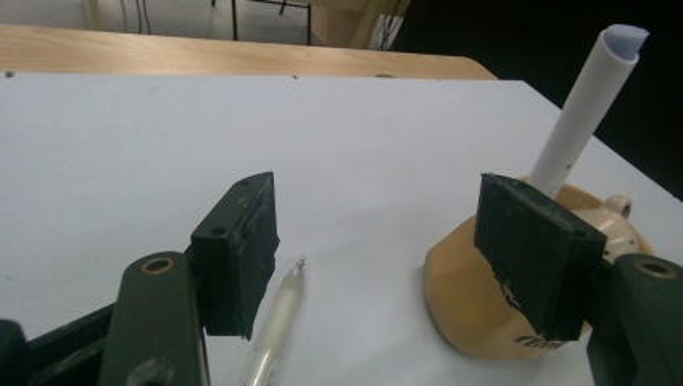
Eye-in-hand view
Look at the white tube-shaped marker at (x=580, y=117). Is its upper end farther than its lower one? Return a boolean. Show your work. Ends: upper (x=634, y=26); lower (x=537, y=191)
Axis, lower to upper (right, down, forward): [0.04, -0.72, -0.69]
Result: False
